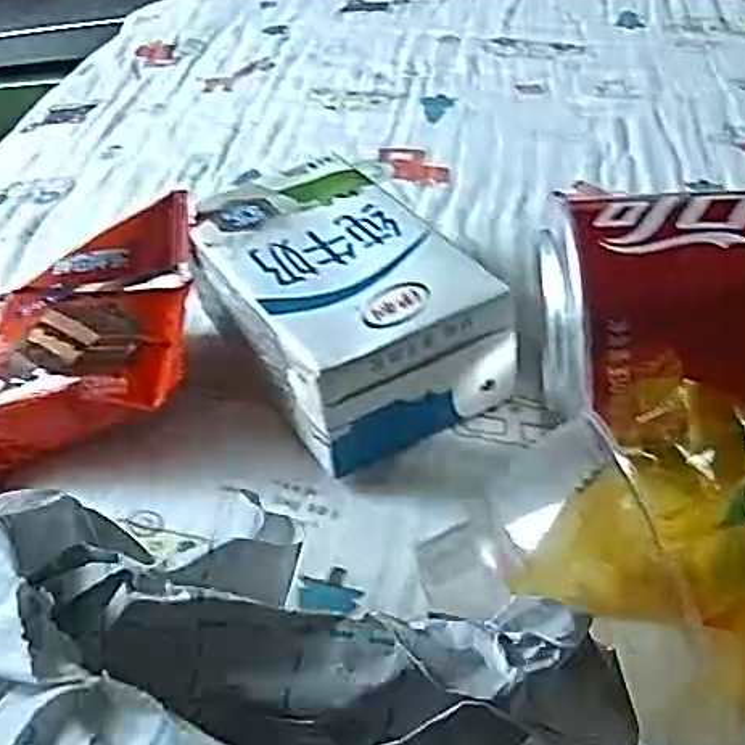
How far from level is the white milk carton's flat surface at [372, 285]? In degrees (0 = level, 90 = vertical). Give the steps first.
Normal (right, down, forward): [-0.12, -0.76, -0.64]
Up: [-0.13, -0.76, -0.64]
Result: 1 deg

